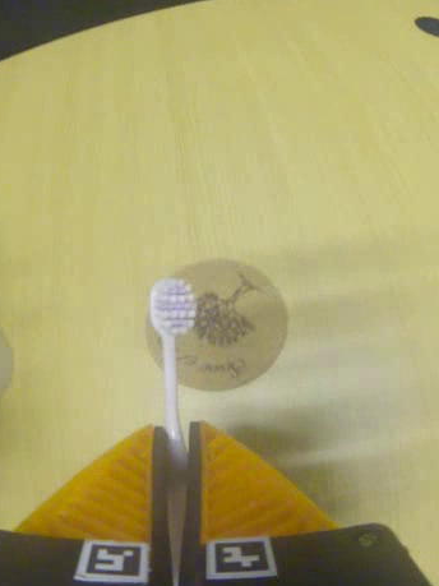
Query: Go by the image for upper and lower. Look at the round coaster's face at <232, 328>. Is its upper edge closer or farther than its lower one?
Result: Farther
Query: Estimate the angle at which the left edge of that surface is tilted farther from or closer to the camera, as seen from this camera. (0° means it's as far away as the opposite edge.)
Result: Farther by 8 degrees
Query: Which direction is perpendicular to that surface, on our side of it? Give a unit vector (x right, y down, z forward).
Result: x=-0.16, y=-0.35, z=-0.92
